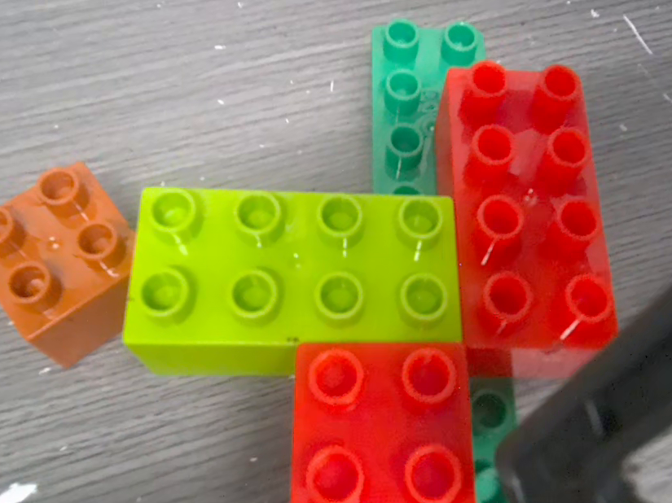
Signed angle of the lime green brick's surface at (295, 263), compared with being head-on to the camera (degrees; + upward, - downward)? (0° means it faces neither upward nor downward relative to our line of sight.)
28
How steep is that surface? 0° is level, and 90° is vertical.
4 degrees
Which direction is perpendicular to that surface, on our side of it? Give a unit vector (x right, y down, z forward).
x=-0.04, y=-0.48, z=-0.87
